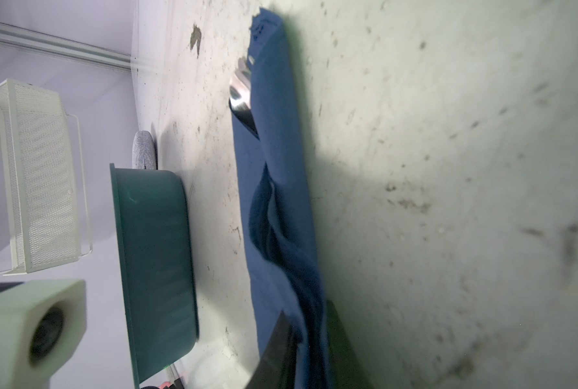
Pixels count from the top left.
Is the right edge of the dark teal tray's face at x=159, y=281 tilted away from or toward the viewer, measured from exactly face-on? away from the viewer
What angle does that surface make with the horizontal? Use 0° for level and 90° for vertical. 79°
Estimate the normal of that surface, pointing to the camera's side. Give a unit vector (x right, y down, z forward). [0.74, 0.03, -0.67]
